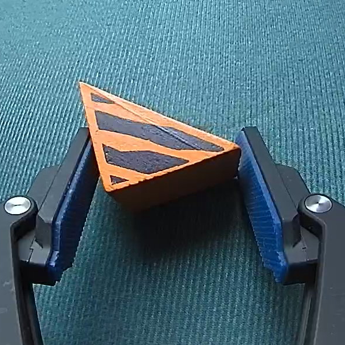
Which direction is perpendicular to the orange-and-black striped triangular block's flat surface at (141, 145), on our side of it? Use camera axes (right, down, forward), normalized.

(-0.12, -0.36, -0.93)

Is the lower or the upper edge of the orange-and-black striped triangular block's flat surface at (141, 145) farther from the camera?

Upper.

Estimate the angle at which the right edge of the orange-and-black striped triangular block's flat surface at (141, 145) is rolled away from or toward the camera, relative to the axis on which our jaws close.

Toward by 8 degrees.

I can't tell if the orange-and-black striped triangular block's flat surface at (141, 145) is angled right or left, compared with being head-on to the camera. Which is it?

Left.

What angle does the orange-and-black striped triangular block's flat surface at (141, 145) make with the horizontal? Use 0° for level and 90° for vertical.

5 degrees.

